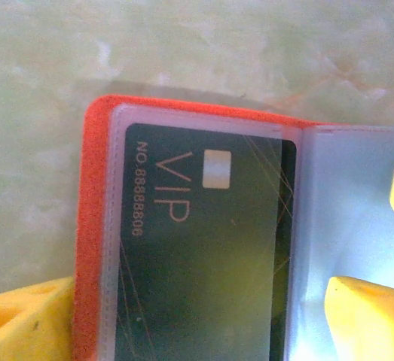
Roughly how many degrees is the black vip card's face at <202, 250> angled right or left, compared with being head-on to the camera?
20 deg right
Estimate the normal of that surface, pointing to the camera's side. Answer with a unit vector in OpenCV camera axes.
(0.32, 0.05, -0.95)
